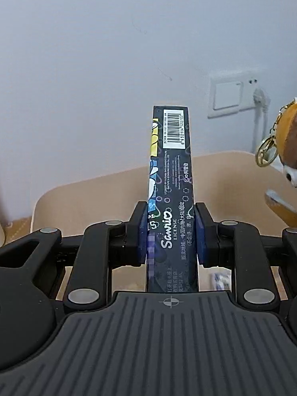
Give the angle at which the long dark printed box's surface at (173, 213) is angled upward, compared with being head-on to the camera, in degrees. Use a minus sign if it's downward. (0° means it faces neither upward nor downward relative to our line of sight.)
33
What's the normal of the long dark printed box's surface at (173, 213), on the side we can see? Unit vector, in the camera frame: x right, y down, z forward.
(0.00, -0.59, -0.81)
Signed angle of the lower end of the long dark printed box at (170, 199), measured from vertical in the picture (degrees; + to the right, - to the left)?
1
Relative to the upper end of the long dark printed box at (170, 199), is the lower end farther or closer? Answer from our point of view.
closer
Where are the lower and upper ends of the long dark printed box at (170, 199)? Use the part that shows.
(171, 292) and (169, 105)
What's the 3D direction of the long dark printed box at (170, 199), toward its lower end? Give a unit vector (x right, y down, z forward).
(-0.04, 0.81, -0.59)
